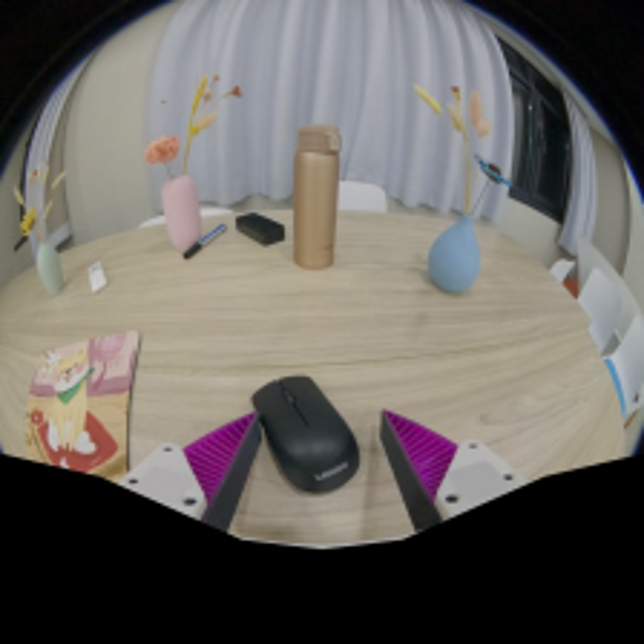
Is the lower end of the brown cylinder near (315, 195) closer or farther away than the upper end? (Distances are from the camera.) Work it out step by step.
Ends: lower (313, 268); upper (319, 124)
Axis, upper to lower (right, down, forward): (-0.04, 0.75, 0.66)
Result: Farther away.
